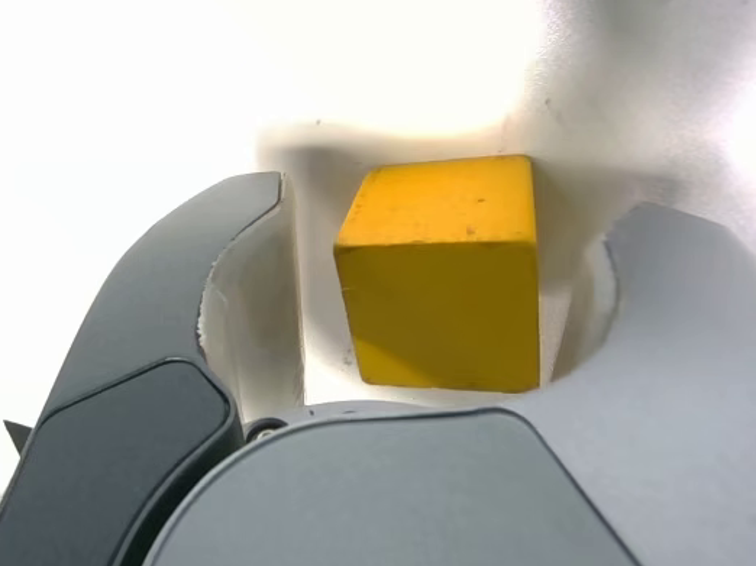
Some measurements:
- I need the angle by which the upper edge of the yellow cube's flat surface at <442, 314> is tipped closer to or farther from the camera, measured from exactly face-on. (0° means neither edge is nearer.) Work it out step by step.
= Normal (right, down, forward): [-0.19, 0.52, -0.83]
Result: closer by 35°
